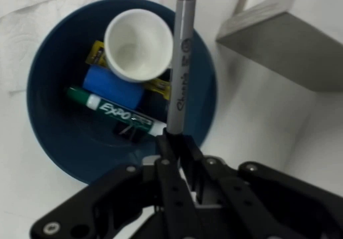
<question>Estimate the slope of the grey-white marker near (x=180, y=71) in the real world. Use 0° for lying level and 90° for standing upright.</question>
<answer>10°</answer>
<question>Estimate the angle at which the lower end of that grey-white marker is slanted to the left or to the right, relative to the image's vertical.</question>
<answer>to the left by 5°</answer>
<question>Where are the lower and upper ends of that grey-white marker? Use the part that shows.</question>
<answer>(x=175, y=134) and (x=186, y=0)</answer>
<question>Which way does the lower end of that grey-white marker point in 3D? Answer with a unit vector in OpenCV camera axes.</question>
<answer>(-0.07, 0.95, 0.31)</answer>
